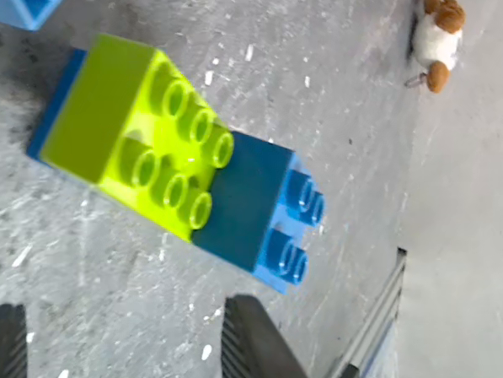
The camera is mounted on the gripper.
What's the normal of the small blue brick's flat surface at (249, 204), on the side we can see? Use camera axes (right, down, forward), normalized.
(-0.24, -0.19, -0.95)

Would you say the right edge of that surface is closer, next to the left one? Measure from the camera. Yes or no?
Yes.

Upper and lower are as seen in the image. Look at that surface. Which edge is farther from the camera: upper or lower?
Upper.

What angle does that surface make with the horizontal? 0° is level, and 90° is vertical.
86 degrees.

